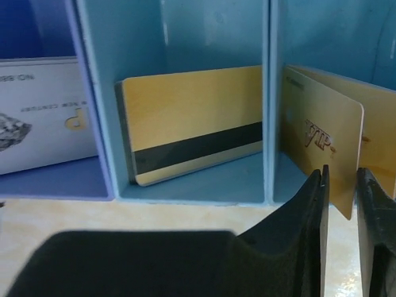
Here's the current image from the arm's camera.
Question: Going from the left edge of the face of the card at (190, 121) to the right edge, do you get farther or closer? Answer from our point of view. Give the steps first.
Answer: Normal (right, down, forward): (0.43, 0.34, -0.84)
Result: Farther.

